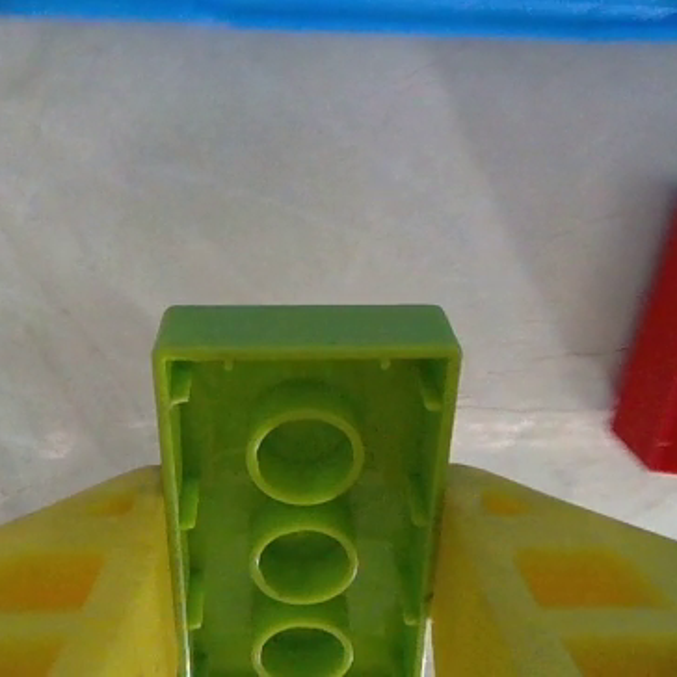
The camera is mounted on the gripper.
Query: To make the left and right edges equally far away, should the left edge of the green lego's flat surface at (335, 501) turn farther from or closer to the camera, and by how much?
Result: turn it farther from the camera by 4°
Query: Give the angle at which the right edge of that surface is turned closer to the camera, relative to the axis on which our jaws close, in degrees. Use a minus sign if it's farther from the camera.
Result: -1
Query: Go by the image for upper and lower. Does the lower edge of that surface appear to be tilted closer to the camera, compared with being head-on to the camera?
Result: no
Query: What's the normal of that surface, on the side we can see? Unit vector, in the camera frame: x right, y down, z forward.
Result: (0.07, 0.43, -0.90)
